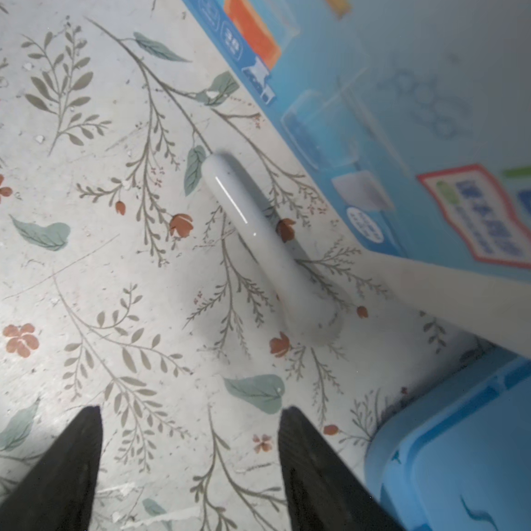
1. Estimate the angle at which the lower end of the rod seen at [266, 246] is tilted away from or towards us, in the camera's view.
4° away from us
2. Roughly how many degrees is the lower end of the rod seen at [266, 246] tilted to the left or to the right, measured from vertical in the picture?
33° to the right
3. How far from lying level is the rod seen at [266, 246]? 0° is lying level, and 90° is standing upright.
8°
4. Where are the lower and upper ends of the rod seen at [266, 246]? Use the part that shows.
[329, 342] and [208, 157]
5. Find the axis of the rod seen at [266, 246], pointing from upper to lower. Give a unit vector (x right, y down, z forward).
(0.55, 0.82, 0.12)
